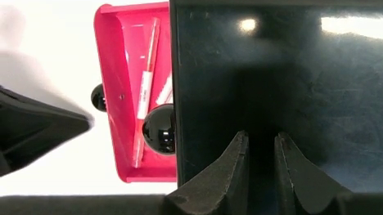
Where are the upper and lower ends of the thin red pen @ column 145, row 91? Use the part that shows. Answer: column 157, row 18 and column 133, row 167
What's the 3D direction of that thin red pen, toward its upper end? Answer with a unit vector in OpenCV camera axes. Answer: [0.16, -0.96, -0.21]
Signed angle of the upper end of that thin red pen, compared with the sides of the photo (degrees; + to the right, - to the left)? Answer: 9
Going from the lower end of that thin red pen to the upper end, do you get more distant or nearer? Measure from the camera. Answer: nearer
